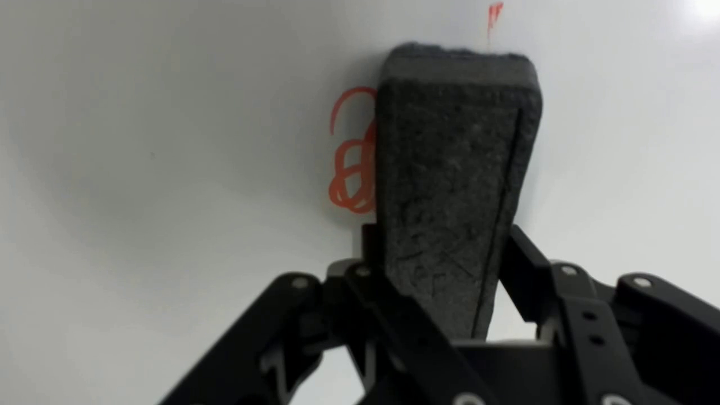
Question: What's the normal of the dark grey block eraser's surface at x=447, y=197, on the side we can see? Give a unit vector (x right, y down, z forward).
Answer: [-0.11, 0.43, -0.89]

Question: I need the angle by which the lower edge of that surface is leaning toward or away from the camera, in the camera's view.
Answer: Away by 25°

